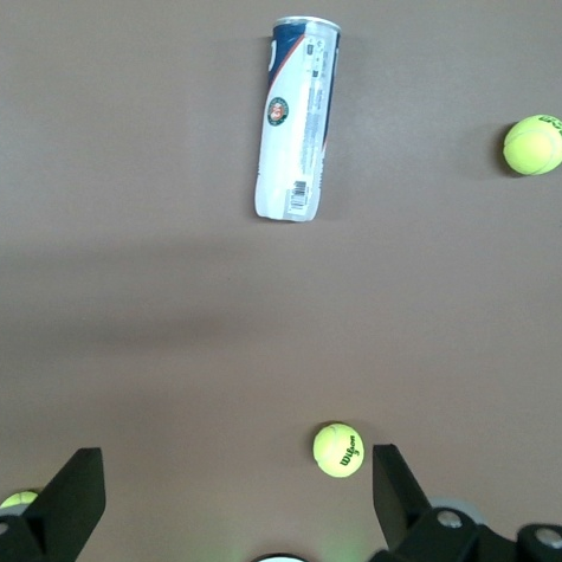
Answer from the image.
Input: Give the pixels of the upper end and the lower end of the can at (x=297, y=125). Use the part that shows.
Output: (x=309, y=16) and (x=287, y=220)
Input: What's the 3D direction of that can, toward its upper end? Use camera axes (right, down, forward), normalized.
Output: x=0.11, y=-0.97, z=-0.23
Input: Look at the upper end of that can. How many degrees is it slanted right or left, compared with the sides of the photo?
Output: 6 degrees right
